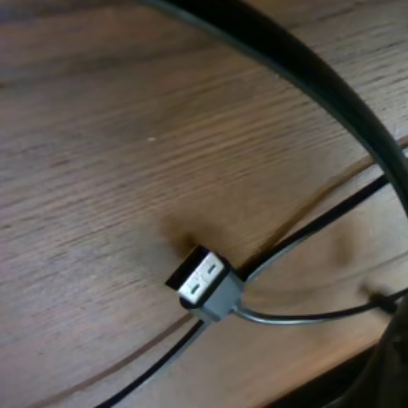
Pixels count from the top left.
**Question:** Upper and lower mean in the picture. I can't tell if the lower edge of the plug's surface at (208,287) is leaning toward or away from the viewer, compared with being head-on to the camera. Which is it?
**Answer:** away from the viewer

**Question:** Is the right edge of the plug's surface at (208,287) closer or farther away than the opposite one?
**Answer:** farther away

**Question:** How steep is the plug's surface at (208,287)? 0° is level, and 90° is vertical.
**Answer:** 23 degrees

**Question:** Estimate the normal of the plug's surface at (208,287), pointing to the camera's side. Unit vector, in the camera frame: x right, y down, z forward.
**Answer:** (0.52, 0.53, -0.67)

